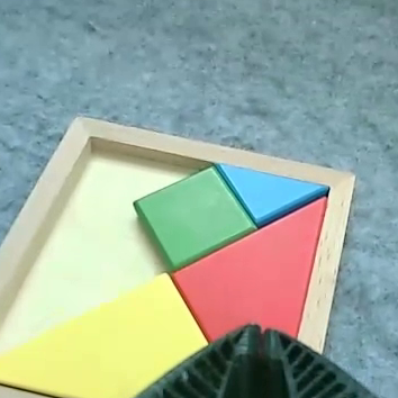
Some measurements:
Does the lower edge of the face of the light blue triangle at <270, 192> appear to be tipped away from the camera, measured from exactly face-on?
No.

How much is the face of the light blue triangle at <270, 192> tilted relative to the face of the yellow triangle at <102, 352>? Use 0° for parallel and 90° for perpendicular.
2°.

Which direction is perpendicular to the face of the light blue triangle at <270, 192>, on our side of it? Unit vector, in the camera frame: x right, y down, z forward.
[-0.07, -0.60, -0.80]

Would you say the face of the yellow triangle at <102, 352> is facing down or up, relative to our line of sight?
Up.

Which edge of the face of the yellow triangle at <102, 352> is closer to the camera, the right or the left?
The right edge.

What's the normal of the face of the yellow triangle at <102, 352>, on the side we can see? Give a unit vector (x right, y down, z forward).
[-0.09, -0.57, -0.82]

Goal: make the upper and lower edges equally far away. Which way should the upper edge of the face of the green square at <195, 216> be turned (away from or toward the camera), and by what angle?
Turn it 34° toward the camera.

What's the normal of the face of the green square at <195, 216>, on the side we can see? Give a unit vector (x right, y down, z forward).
[-0.08, -0.58, -0.81]

